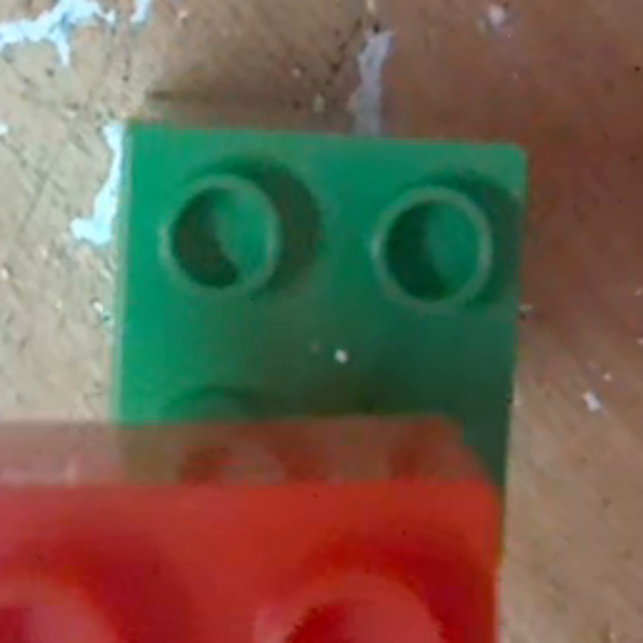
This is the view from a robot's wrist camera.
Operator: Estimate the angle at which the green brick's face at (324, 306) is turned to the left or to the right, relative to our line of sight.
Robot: 7 degrees right
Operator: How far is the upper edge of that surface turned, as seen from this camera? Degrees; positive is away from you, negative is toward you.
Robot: -5
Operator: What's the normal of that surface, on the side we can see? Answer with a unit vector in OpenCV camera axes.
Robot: (0.11, 0.09, -0.99)
